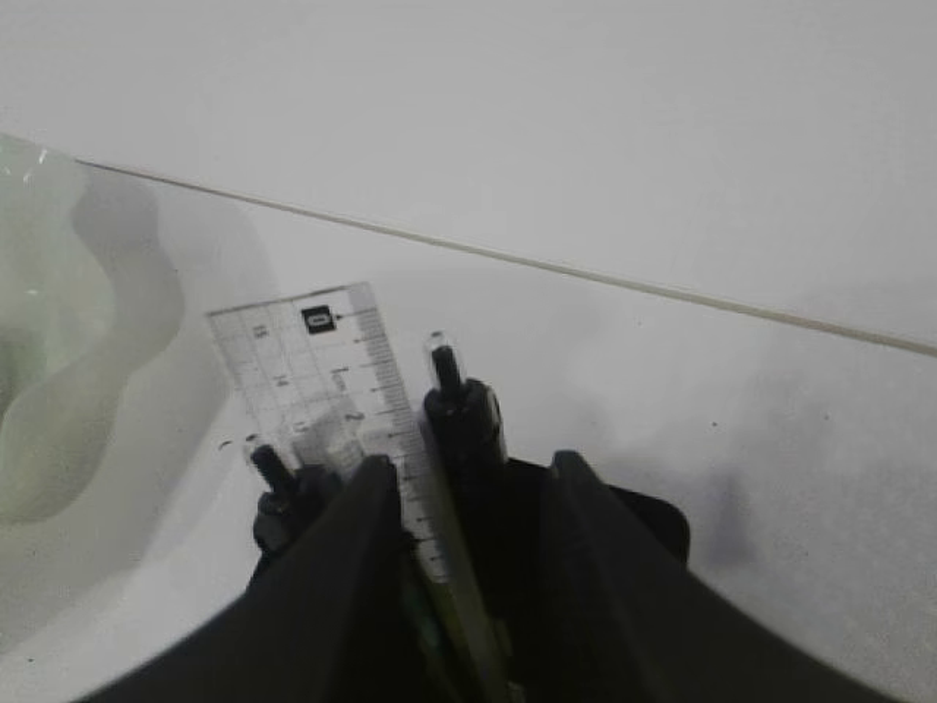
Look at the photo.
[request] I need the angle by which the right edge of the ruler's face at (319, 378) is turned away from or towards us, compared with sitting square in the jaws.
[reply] 3° towards us
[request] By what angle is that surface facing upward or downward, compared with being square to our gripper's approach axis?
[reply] 1° downward
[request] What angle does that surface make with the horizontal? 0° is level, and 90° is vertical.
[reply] 58°
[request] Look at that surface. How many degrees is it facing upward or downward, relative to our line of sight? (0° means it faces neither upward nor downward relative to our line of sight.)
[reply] 31° downward
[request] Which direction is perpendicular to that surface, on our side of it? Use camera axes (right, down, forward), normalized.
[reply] (-0.02, 0.47, -0.88)
